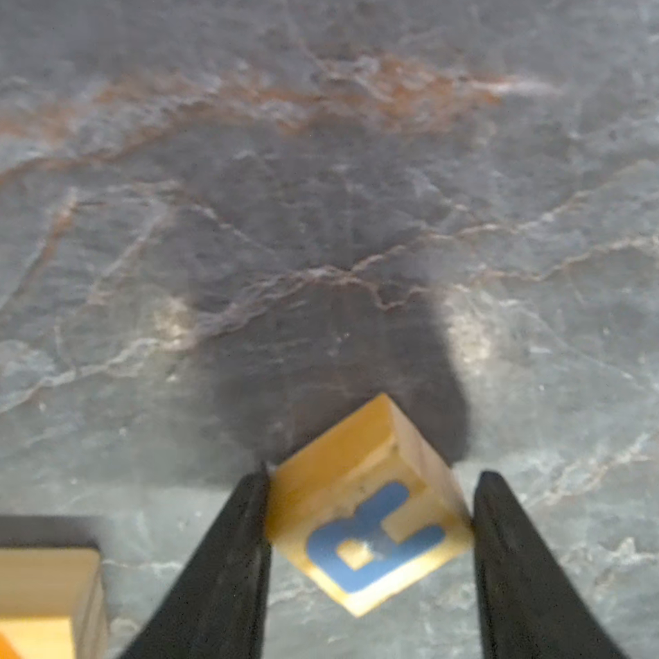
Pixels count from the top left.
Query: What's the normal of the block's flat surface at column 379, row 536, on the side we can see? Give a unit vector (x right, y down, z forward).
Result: [0.01, 0.49, -0.87]
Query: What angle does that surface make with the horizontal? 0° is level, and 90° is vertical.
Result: 3 deg
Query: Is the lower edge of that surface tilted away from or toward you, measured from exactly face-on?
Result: away from me
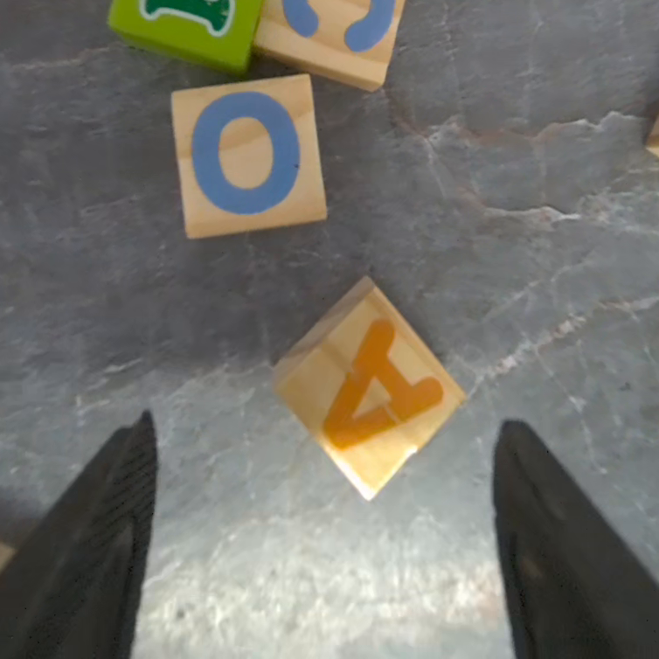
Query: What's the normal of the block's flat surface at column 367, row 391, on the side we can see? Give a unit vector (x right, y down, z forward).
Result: [0.11, 0.24, -0.96]
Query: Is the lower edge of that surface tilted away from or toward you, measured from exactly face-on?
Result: away from me
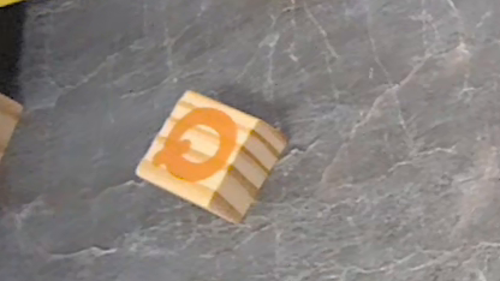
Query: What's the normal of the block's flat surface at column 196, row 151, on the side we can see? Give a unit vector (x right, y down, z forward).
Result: [-0.58, -0.38, -0.72]
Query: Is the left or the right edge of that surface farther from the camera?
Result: the left edge
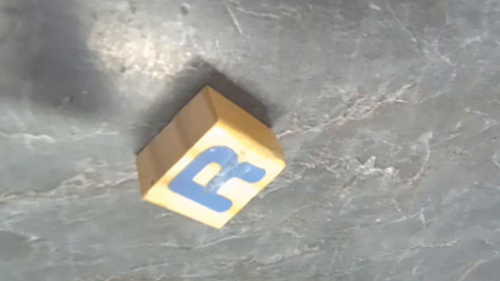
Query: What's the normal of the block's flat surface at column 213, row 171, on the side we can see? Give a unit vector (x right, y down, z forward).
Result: [0.30, 0.66, -0.68]
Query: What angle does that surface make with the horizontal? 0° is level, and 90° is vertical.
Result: 2 deg
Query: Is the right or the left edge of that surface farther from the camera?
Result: the right edge
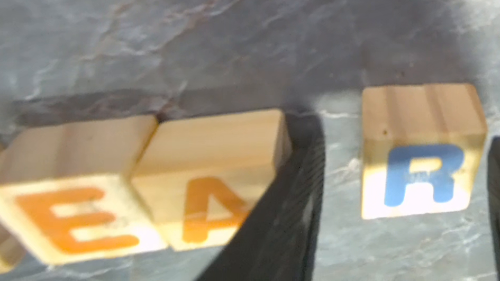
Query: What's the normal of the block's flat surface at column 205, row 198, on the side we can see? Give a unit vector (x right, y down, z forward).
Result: [-0.17, 0.76, -0.63]
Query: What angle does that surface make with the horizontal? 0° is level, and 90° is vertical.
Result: 3 deg
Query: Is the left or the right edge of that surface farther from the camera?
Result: the left edge
